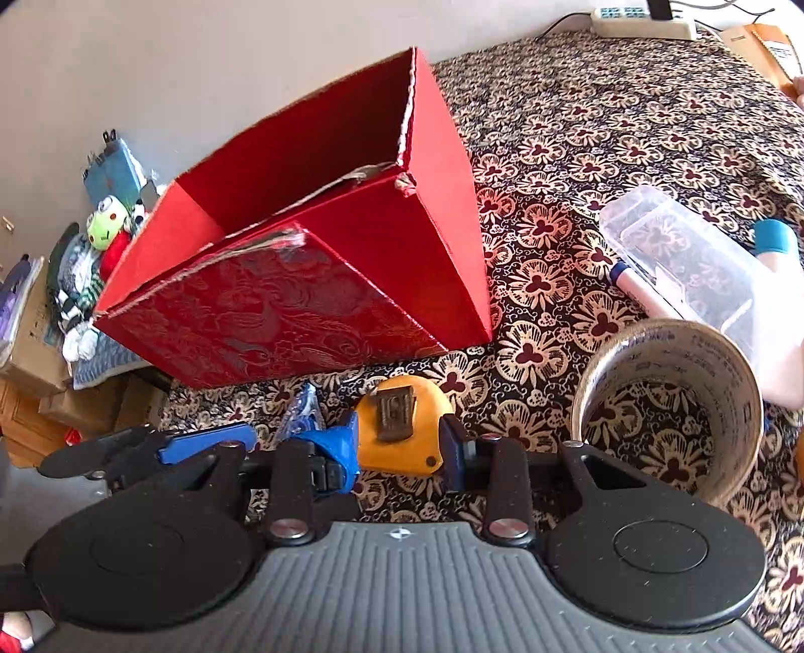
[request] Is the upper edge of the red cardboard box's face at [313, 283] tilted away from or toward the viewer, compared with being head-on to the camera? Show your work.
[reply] Normal (right, down, forward): x=-0.03, y=0.84, z=-0.54
Result: toward the viewer
